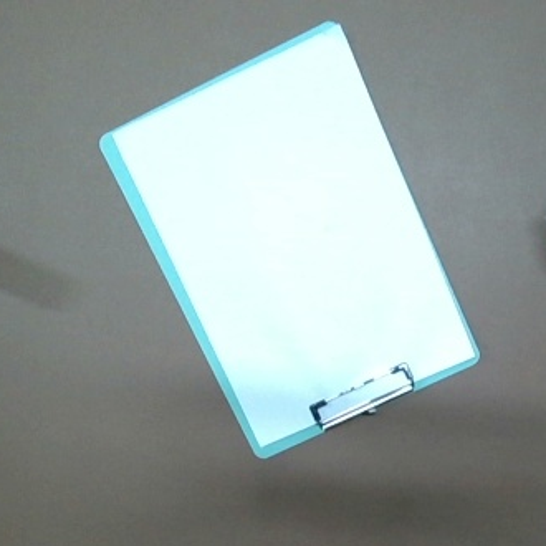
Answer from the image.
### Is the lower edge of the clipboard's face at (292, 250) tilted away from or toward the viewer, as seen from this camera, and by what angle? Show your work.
Normal (right, down, forward): [-0.13, -0.01, -0.99]
Result: toward by 3 degrees

